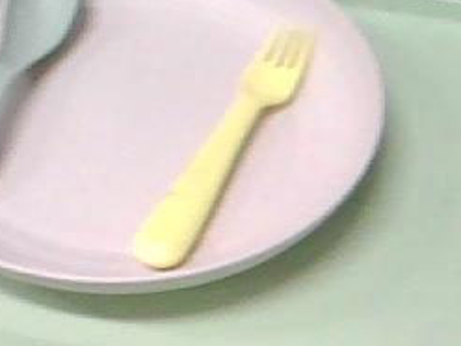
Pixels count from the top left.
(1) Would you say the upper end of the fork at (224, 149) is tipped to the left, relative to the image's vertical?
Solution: no
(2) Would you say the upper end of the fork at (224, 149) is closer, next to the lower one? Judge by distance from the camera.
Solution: no
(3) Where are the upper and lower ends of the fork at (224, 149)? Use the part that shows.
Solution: (302, 26) and (149, 266)
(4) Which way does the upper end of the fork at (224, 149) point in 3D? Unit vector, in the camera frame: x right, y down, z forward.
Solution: (0.38, -0.61, 0.69)
